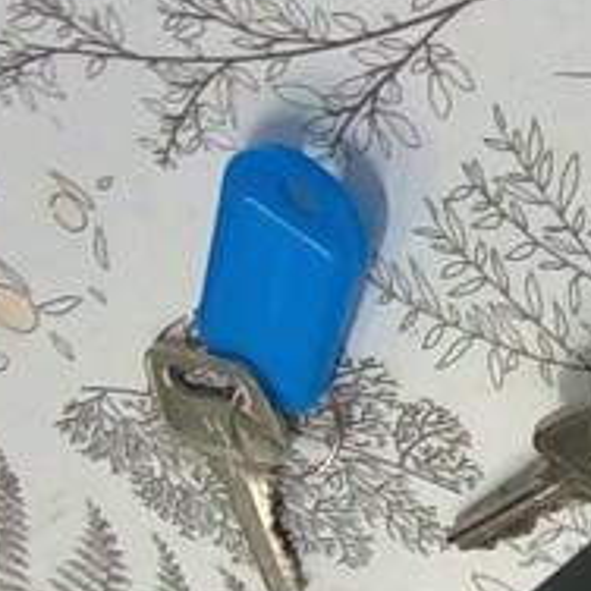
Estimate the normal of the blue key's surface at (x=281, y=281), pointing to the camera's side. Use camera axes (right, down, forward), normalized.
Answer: x=-0.60, y=0.51, z=-0.62
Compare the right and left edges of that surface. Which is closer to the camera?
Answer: the right edge
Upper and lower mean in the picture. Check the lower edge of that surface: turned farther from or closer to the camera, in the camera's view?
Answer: farther from the camera
